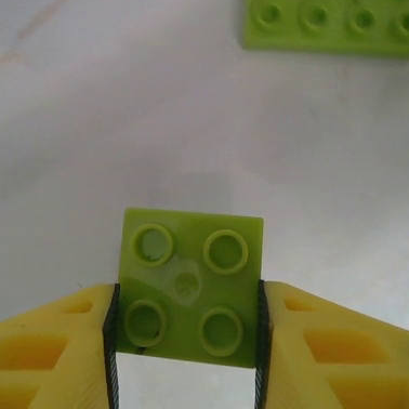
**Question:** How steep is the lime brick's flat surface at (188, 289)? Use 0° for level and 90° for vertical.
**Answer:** 7 deg

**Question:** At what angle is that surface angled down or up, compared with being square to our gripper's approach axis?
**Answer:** 39 deg up

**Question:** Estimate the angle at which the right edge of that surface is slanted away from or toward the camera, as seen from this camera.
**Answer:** 4 deg toward the camera

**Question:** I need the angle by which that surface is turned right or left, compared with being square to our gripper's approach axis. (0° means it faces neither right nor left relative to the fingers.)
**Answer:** 4 deg left

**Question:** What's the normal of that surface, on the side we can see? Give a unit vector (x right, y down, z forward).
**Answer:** [-0.03, -0.10, -0.99]

